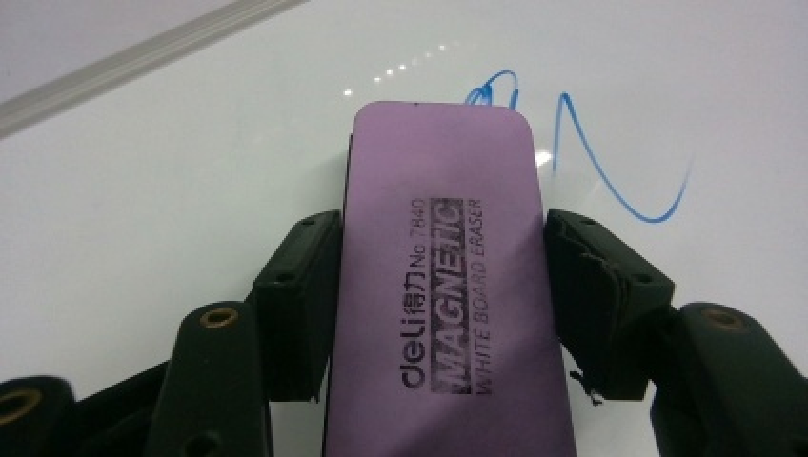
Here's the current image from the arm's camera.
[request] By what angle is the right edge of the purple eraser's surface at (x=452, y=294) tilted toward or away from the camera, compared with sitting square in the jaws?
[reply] Away by 2 degrees
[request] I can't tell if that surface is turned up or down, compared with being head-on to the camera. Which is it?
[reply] Up
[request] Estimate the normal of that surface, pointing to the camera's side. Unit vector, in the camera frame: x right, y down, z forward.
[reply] (0.04, -0.43, -0.90)
